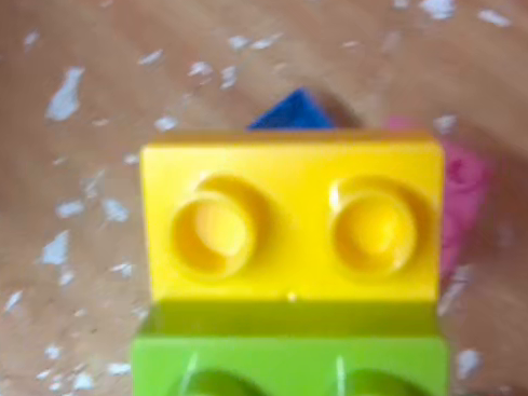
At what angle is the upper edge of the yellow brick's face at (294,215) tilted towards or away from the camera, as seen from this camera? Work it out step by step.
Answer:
Normal (right, down, forward): (-0.11, 0.13, -0.99)
Result: 9° towards.
